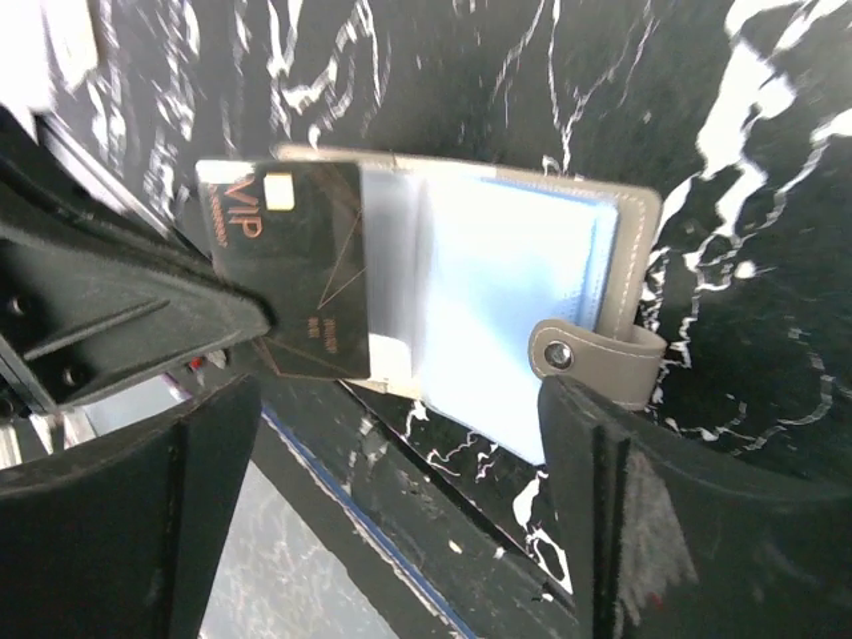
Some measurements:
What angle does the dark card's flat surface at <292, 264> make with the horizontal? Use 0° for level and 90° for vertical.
44°

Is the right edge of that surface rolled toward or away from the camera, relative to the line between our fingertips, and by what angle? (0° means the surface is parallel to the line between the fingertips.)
0°

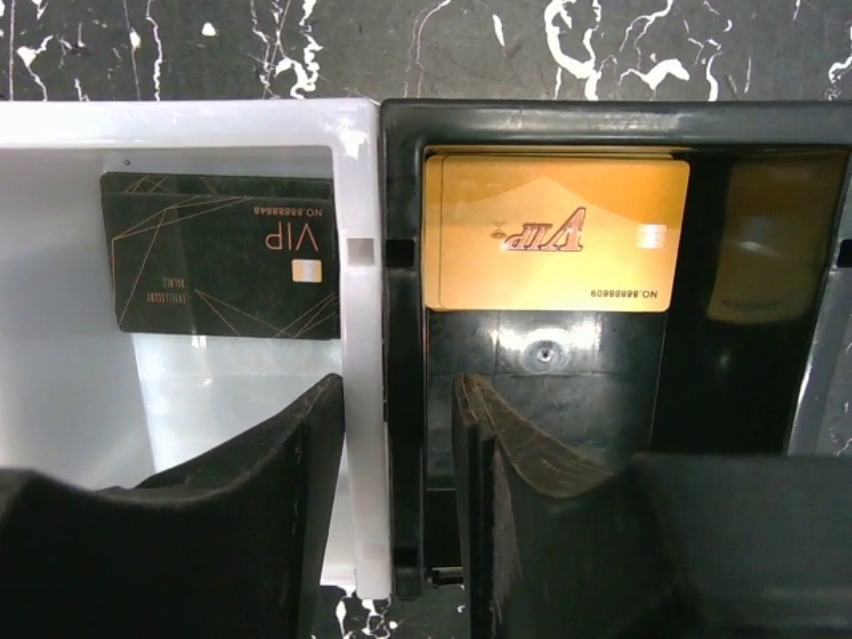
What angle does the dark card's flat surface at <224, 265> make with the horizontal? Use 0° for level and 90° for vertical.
4°

